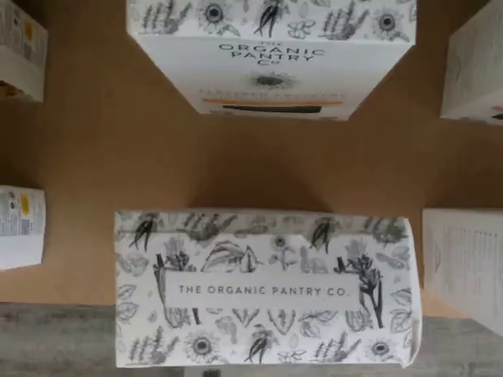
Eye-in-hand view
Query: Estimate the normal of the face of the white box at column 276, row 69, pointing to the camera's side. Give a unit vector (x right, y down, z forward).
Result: (-0.03, 1.00, -0.04)
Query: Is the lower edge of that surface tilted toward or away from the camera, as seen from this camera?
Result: away
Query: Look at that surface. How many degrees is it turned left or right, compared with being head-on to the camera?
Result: left by 5 degrees
